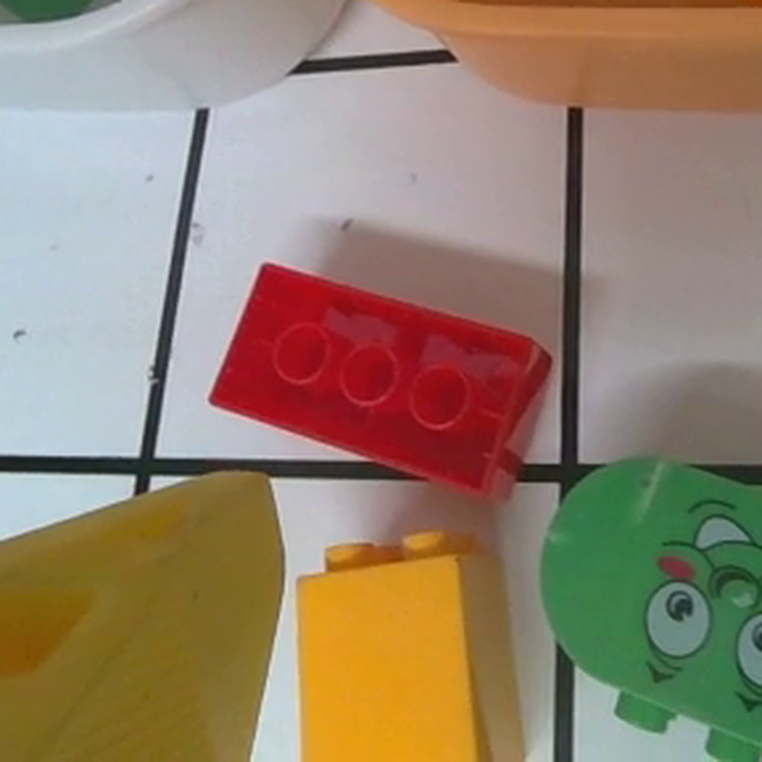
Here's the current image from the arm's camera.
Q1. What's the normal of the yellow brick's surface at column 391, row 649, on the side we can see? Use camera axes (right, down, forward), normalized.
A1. (-0.39, -0.17, -0.90)

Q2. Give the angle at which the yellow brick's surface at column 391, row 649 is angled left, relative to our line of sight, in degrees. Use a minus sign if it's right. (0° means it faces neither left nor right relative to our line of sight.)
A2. 22

